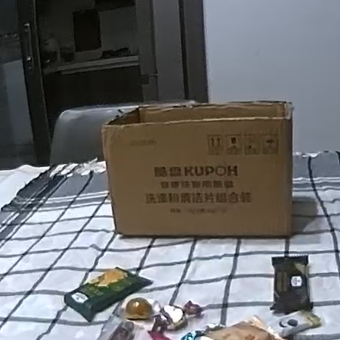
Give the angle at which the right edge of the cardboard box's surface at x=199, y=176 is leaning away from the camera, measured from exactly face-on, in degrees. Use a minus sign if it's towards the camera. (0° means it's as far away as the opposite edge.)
-12
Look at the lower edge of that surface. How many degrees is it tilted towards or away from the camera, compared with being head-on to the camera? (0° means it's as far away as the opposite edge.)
away from the camera by 19°
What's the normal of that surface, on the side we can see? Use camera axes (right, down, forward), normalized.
x=-0.25, y=0.31, z=-0.92
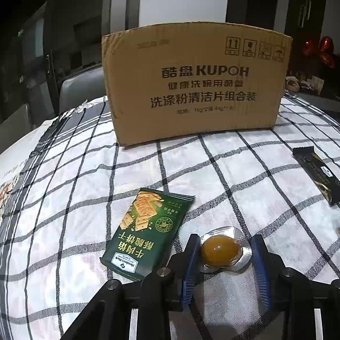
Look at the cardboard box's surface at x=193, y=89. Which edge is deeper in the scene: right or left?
the right edge
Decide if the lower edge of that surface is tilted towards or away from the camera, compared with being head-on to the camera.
away from the camera
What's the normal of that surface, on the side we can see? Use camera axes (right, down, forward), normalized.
x=0.11, y=0.63, z=-0.77
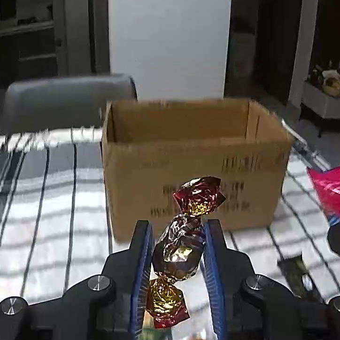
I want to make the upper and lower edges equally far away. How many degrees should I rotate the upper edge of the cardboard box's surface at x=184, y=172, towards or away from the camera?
turn it away from the camera by 34°
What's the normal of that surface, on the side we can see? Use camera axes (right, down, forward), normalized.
x=0.12, y=0.55, z=-0.83
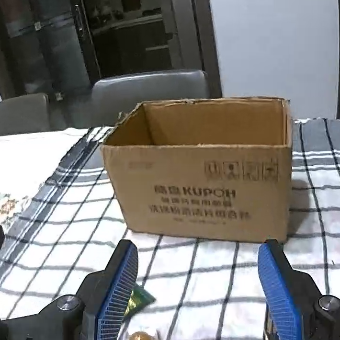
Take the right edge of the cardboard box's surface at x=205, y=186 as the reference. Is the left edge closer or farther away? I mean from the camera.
farther away
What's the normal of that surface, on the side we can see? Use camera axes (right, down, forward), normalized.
x=-0.32, y=0.57, z=-0.75
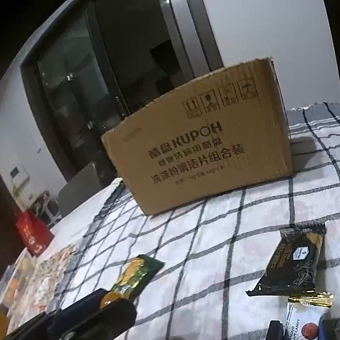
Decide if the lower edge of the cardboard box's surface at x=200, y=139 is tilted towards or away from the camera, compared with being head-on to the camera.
away from the camera
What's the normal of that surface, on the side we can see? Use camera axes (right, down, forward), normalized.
x=-0.37, y=0.46, z=-0.80
